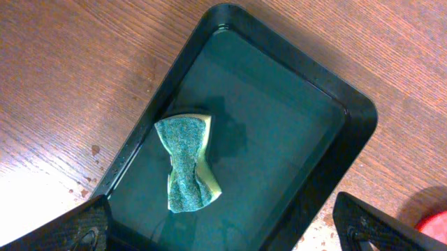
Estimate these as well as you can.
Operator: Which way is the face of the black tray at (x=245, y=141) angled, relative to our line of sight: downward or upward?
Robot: downward
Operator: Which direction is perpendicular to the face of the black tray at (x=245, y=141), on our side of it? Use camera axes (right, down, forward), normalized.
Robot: [0.05, 0.08, -1.00]
